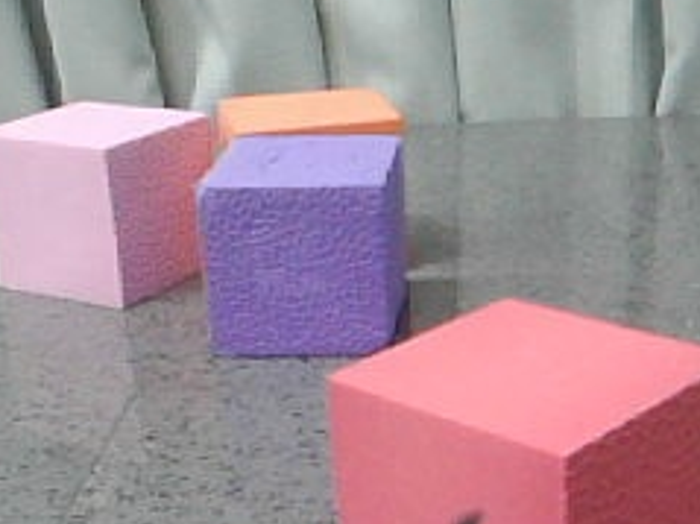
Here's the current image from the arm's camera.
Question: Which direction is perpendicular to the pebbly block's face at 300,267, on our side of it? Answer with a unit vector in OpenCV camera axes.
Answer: x=-0.13, y=0.35, z=-0.93

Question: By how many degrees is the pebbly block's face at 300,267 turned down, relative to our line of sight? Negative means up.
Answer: 21

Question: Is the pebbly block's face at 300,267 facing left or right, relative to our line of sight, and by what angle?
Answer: 10 degrees left.

